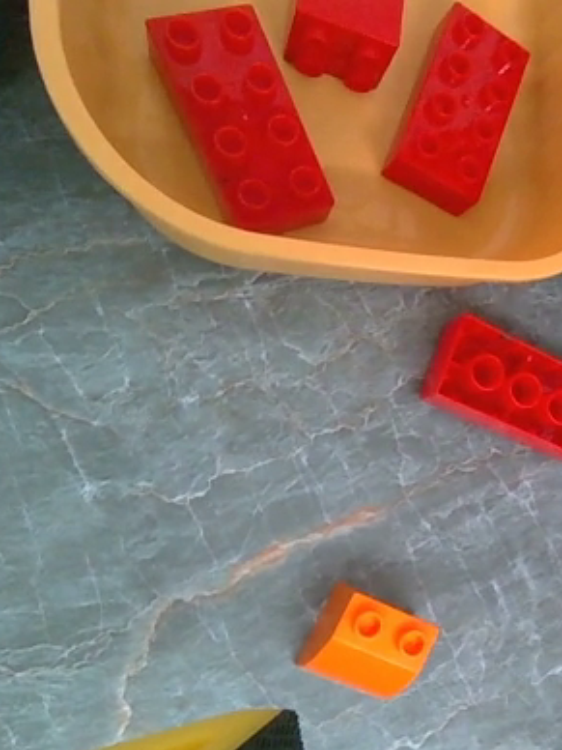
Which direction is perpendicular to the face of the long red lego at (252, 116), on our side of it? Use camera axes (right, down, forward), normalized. x=0.13, y=-0.11, z=-0.98
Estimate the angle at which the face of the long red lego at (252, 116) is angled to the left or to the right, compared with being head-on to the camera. Right by 8 degrees
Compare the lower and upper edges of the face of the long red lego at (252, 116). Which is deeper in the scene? Upper
